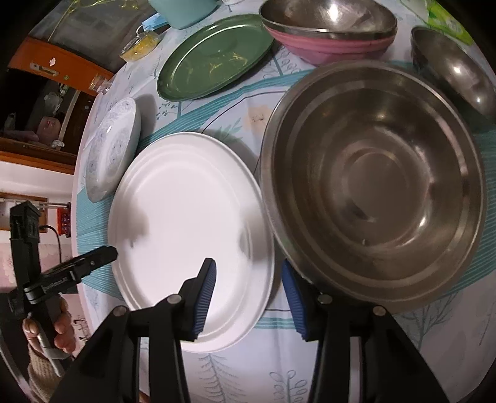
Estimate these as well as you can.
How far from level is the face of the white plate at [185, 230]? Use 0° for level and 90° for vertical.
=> 2°.
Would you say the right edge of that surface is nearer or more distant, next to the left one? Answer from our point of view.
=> Nearer.
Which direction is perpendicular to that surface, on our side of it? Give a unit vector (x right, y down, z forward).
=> (-0.36, -0.11, -0.93)
